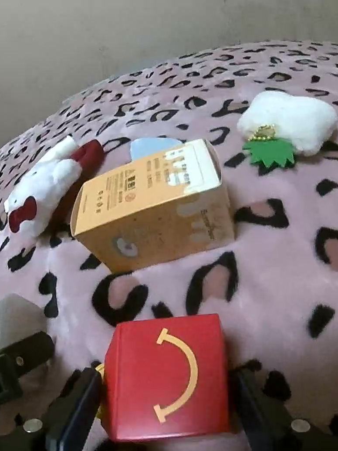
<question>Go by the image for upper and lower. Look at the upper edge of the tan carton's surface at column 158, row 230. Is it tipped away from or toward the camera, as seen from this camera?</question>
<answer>Toward.</answer>
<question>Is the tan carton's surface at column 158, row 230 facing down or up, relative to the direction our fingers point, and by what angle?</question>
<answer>Down by 45°.</answer>
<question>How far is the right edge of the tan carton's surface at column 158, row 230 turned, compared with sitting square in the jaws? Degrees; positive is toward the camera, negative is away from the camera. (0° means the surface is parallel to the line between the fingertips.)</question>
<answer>-3</answer>
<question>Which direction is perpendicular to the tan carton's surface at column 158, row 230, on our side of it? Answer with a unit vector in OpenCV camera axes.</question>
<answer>x=0.07, y=0.69, z=-0.72</answer>
